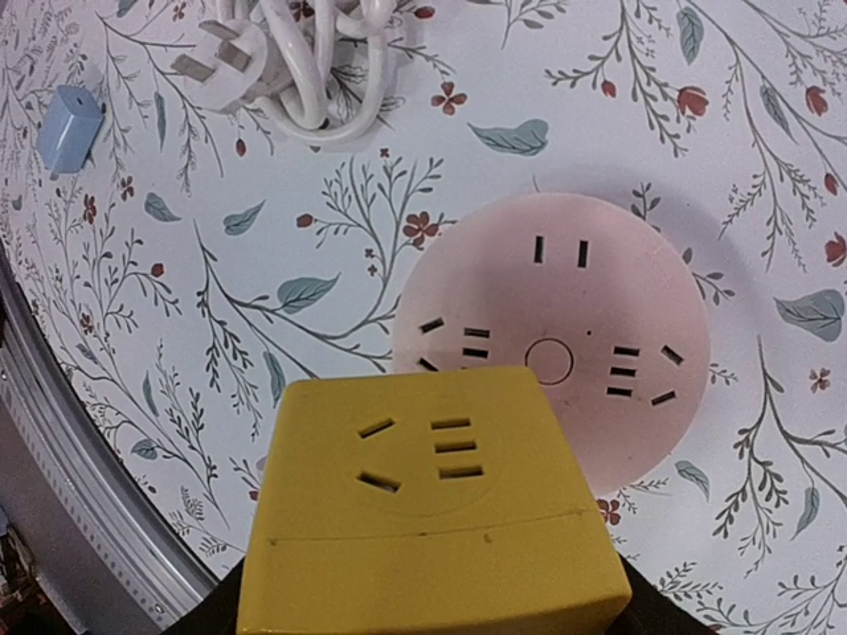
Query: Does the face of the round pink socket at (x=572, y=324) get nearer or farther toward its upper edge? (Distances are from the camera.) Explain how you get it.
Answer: Normal (right, down, forward): [-0.31, 0.19, -0.93]
Result: Nearer
